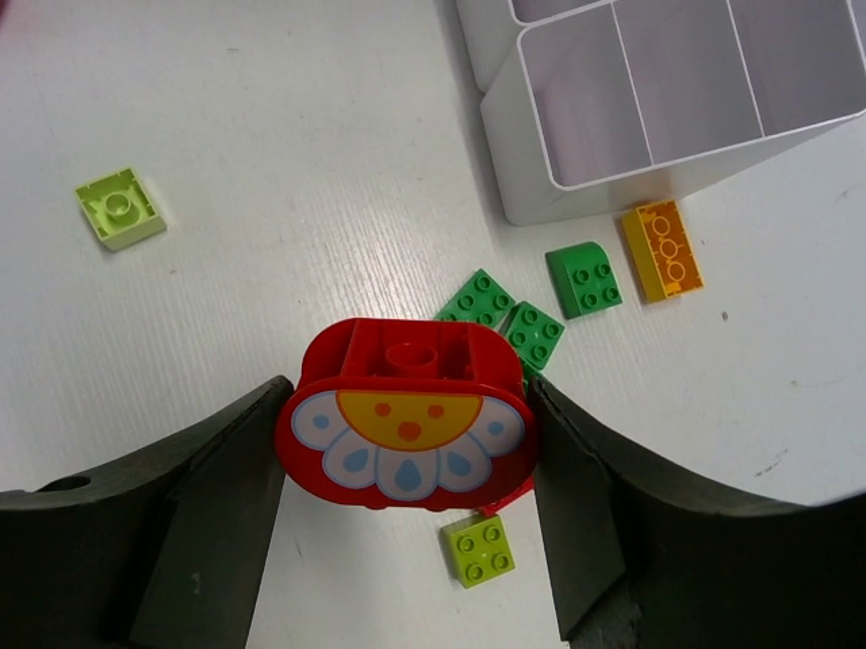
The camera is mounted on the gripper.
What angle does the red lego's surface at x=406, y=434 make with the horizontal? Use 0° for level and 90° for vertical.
30°
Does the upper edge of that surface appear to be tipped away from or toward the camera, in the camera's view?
toward the camera
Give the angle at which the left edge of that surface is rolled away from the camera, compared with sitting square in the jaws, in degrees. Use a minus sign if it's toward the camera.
-2
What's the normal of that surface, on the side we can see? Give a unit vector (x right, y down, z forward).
(0.03, 0.33, -0.94)
